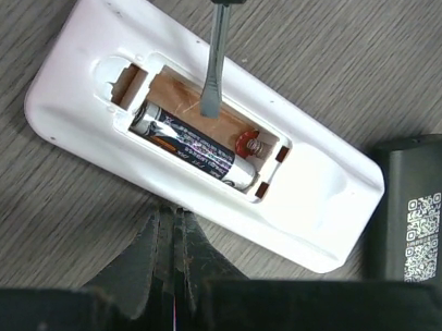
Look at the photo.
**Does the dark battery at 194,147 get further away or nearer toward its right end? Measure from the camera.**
Further away

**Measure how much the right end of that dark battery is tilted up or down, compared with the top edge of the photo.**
Down by 31°

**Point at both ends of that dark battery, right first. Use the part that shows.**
253,182 and 136,113

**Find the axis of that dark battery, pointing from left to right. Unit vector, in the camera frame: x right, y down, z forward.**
[0.78, 0.46, 0.43]

